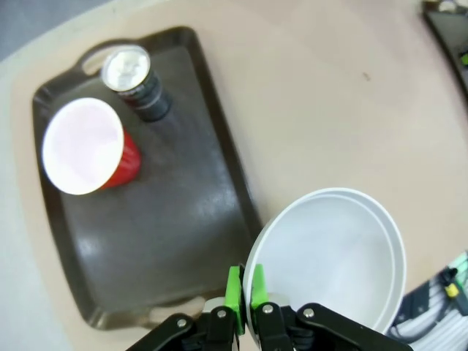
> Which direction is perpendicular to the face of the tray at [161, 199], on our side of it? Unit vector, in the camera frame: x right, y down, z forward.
(0.04, -0.07, -1.00)
